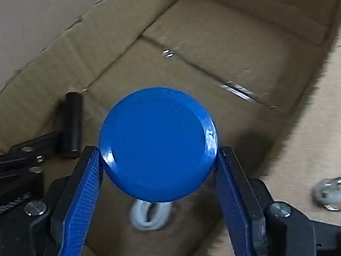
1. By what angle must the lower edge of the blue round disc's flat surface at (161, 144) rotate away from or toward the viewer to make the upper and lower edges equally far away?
Turn it away from the viewer by 5 deg.
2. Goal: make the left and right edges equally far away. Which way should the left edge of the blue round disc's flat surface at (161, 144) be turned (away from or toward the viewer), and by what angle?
Turn it toward the viewer by 2 deg.
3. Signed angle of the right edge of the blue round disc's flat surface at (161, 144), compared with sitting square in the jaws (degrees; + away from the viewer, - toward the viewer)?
-3
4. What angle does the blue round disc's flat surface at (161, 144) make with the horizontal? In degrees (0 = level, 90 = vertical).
18 deg.
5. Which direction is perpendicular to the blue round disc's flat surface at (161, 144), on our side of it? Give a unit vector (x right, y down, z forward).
(0.00, -0.15, -0.99)
